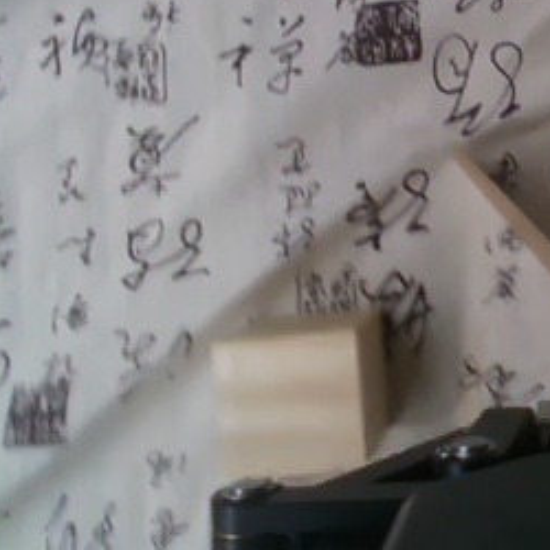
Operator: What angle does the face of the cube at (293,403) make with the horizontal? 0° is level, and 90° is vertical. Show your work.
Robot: Normal (right, down, forward): [-0.37, 0.09, -0.92]
Up: [-0.27, 0.13, -0.95]
Result: 6 deg.
